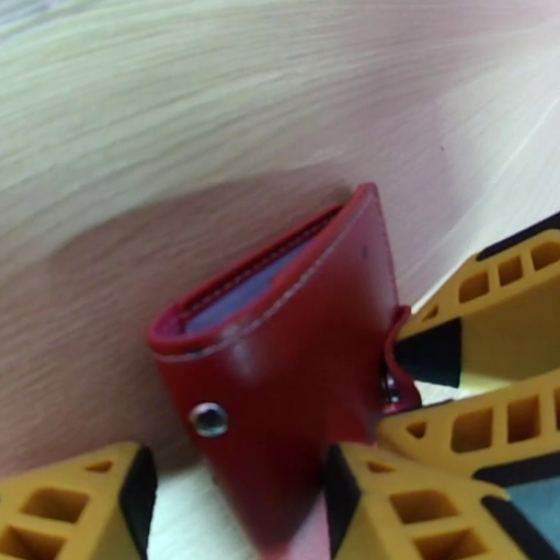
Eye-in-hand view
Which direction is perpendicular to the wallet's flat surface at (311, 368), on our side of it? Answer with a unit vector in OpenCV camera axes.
x=0.78, y=0.07, z=-0.62
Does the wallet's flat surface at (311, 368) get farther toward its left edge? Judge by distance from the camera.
no
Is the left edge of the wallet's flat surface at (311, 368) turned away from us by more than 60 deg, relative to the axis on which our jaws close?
no
